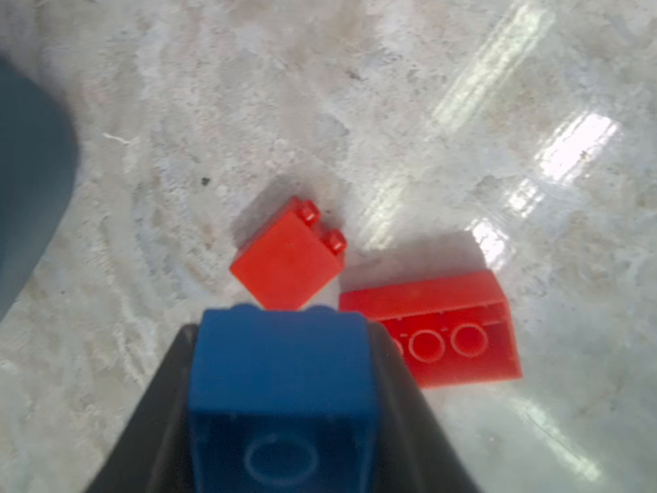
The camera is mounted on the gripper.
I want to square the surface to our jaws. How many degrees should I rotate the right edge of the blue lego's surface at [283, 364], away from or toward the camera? Turn it toward the camera by 4°
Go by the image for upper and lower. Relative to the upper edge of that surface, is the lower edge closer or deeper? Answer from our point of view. Closer
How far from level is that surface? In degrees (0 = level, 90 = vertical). 66°
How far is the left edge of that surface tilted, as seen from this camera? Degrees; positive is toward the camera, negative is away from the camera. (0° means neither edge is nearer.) 5
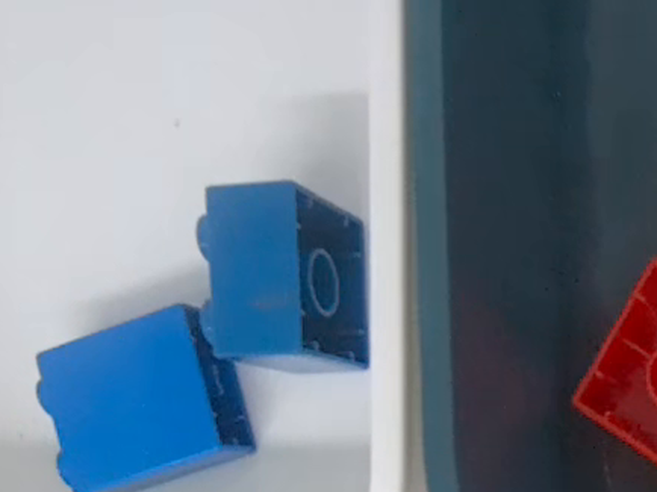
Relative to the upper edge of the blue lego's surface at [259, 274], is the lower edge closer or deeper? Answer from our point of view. Closer
